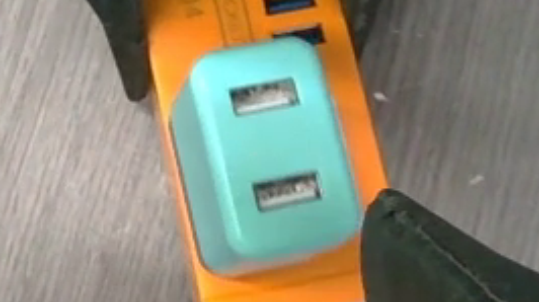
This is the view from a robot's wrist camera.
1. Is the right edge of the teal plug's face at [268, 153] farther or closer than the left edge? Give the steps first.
Normal (right, down, forward): x=0.18, y=-0.14, z=-0.97
Result: Farther.
